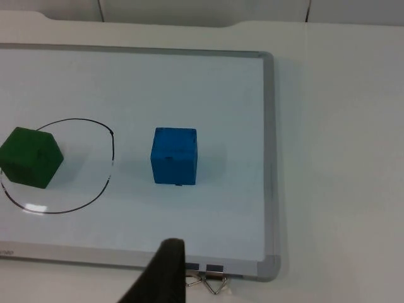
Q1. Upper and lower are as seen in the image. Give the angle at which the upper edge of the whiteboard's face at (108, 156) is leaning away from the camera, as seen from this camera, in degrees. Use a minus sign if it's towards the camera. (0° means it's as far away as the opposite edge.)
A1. 42

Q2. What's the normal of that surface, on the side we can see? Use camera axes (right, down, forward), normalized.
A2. x=-0.04, y=-0.66, z=-0.75

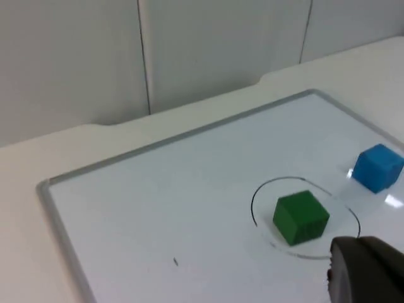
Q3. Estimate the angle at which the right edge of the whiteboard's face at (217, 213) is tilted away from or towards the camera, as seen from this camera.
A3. Away by 3°

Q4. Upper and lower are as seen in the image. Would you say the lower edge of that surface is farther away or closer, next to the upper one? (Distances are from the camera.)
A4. Closer

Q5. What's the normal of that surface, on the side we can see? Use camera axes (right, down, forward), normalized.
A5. x=0.01, y=-0.77, z=-0.64

